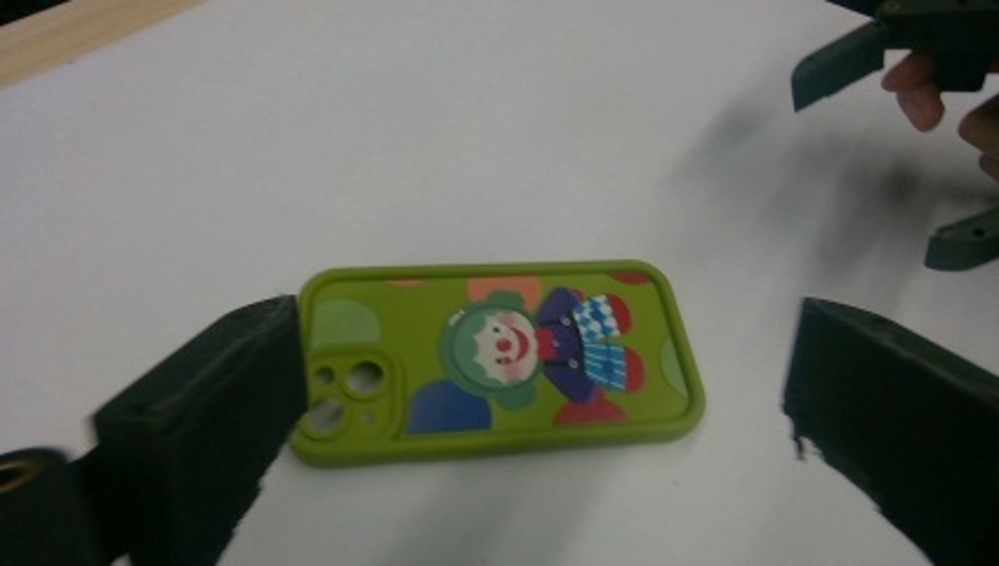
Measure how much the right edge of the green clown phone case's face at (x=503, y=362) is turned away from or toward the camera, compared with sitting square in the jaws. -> 5° away from the camera
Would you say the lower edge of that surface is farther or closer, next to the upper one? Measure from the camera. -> Closer
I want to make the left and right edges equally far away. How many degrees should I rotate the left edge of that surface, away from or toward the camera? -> Turn it 6° away from the camera
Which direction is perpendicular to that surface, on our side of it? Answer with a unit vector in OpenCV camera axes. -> [0.09, -0.54, -0.84]
